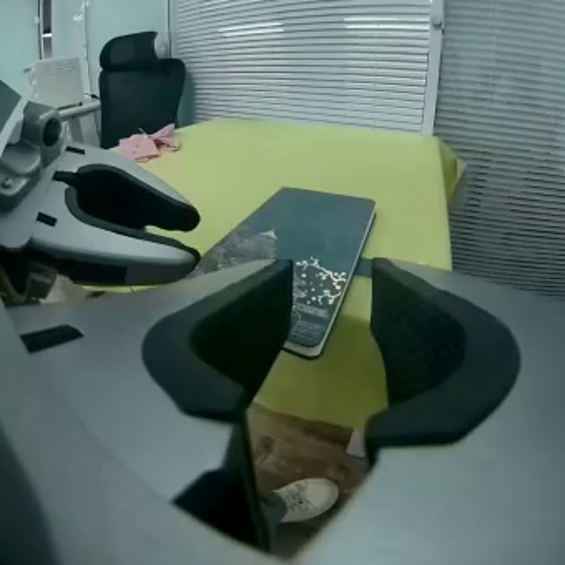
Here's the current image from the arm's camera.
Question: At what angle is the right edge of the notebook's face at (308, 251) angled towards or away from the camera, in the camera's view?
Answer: 6 degrees towards the camera

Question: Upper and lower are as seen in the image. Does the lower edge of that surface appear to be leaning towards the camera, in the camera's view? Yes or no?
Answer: yes

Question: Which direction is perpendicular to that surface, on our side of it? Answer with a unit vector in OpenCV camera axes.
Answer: x=-0.12, y=-0.66, z=-0.74

